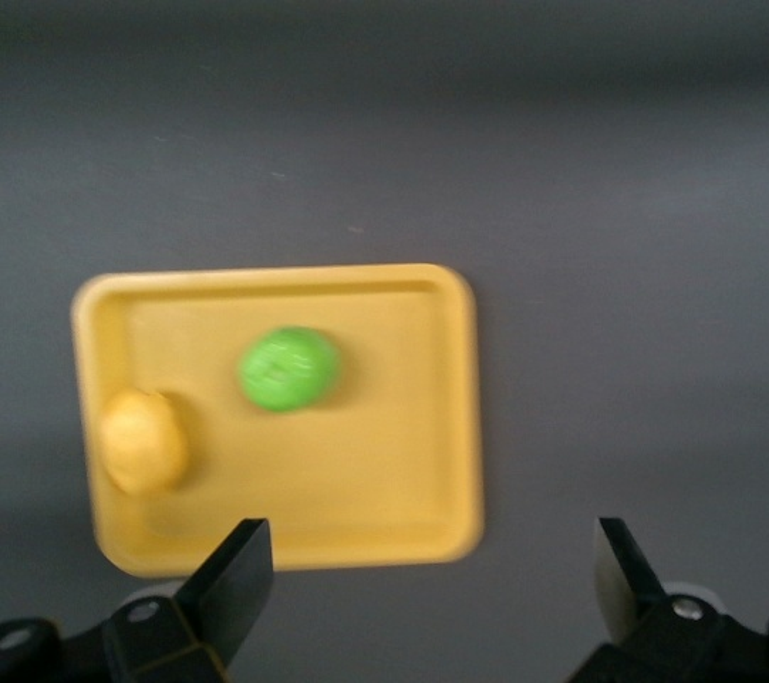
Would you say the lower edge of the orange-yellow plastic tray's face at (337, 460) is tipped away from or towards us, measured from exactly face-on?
Away.

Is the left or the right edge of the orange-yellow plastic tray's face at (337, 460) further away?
Left.

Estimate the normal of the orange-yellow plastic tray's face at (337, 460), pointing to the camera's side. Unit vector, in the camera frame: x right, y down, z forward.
(-0.08, 0.10, -0.99)

